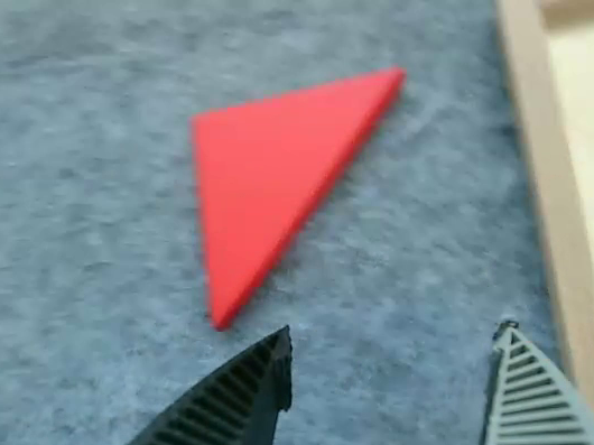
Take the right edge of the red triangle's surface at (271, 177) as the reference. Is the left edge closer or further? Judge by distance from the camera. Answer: further
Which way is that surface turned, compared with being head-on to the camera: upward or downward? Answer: up
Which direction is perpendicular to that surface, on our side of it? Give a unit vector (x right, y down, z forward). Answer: (-0.23, -0.26, -0.94)
